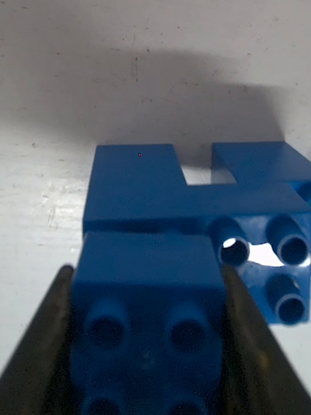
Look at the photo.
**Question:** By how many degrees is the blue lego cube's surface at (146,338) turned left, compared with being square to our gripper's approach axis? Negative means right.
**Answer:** -3

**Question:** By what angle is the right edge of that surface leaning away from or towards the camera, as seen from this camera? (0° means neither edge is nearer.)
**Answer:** 3 degrees away

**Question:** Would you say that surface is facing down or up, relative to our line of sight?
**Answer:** down

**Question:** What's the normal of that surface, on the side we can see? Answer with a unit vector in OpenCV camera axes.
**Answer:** [0.06, 0.12, -0.99]

